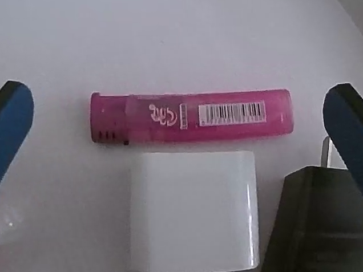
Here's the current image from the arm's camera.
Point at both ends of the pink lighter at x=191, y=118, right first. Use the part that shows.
x=292, y=111 and x=90, y=118
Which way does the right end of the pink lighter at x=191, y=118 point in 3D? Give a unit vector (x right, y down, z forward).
[1.00, -0.03, 0.06]
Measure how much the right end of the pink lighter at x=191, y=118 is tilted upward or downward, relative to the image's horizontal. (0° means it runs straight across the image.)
2° up
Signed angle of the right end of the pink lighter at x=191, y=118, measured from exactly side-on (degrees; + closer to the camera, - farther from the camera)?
-5
